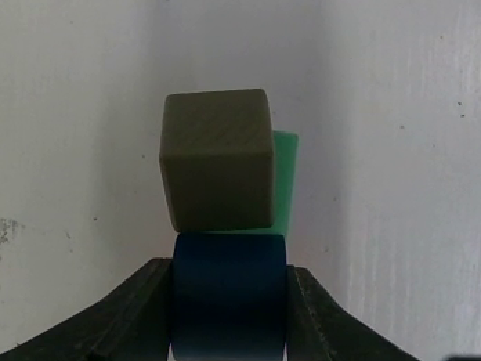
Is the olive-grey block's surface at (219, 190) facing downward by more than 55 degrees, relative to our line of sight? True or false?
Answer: false
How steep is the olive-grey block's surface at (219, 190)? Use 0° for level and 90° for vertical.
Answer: 41 degrees
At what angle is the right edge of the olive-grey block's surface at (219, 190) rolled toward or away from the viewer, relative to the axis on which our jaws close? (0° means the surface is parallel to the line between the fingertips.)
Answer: 4 degrees away from the viewer
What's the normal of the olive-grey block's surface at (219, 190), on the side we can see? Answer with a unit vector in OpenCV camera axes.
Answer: [0.05, 0.63, -0.78]
